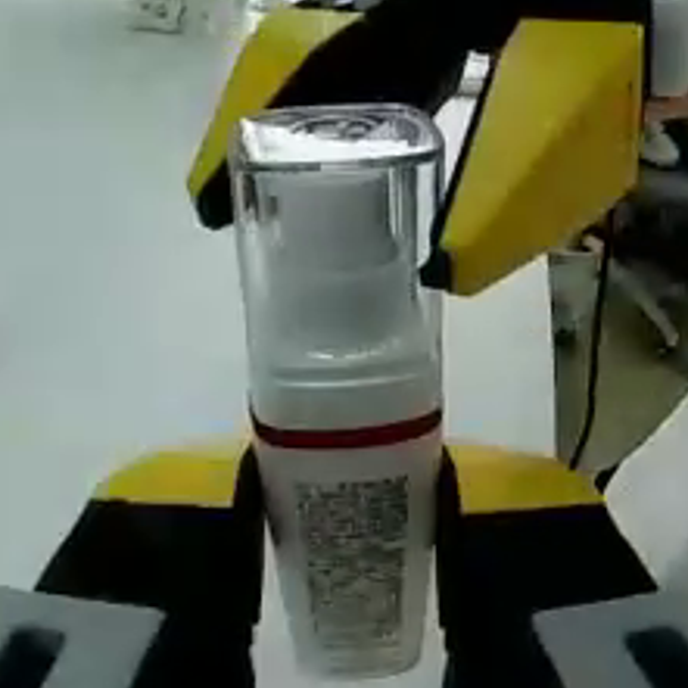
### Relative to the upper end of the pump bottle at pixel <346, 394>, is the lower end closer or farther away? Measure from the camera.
farther away

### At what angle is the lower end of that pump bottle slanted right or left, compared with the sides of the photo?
3 deg right

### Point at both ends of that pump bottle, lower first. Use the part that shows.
<360, 676> and <333, 106>

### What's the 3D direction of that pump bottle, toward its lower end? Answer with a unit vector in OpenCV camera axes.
x=0.04, y=0.90, z=0.42

